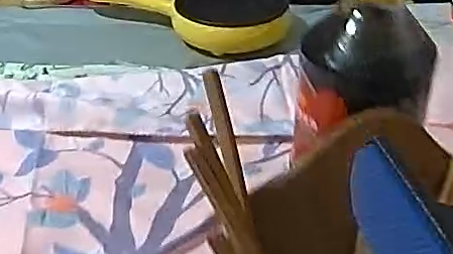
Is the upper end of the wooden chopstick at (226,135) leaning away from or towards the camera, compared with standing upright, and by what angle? 20 degrees away from the camera
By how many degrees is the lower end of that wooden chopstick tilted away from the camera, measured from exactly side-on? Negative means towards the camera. 16
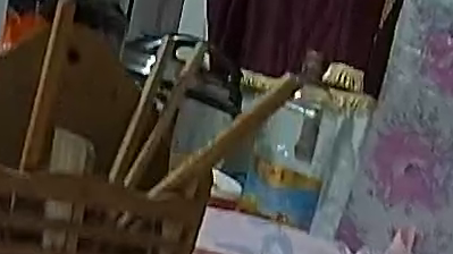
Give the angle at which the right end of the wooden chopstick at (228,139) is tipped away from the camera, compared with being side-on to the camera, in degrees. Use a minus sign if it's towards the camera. -3
